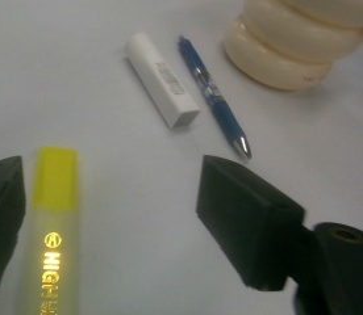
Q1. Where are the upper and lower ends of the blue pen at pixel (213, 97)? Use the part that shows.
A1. (179, 37) and (248, 159)

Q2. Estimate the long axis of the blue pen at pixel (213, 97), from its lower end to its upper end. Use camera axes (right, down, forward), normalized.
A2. [-0.31, -0.82, 0.49]

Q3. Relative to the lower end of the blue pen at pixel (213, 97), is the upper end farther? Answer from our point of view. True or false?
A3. True

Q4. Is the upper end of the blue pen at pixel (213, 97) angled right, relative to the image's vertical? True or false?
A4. False

